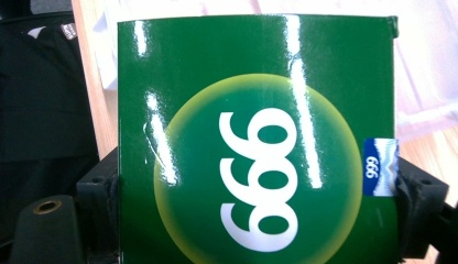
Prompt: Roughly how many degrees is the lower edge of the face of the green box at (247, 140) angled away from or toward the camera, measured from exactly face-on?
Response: away by 3 degrees

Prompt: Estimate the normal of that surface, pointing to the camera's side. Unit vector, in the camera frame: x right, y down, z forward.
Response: (0.01, 0.02, -1.00)

